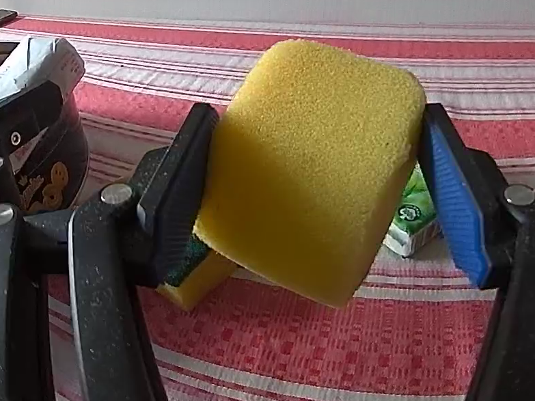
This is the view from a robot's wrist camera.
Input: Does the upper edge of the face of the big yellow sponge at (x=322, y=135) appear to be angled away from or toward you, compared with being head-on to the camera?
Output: away from me
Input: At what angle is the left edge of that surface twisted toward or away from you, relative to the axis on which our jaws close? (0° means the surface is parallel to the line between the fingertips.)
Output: 5° away from me
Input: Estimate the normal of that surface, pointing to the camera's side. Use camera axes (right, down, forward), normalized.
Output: (-0.18, -0.16, -0.97)
